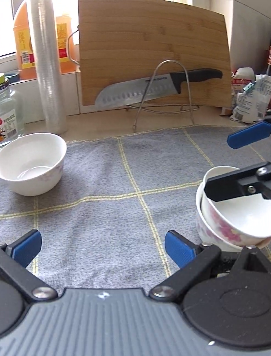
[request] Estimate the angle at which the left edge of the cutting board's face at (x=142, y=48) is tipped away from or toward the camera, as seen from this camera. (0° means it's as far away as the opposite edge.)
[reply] 16 degrees toward
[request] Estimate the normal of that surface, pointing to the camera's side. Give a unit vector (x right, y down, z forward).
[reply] [0.22, 0.36, -0.91]
